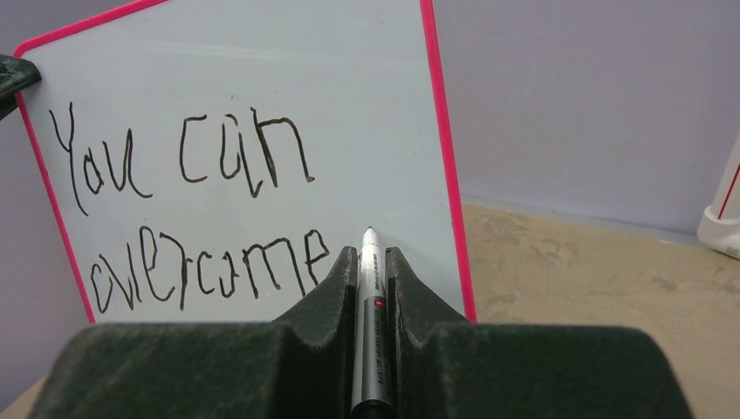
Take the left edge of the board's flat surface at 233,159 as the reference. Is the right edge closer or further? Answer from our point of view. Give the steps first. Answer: Normal (right, down, forward): (-0.28, 0.19, -0.94)
Result: Closer.
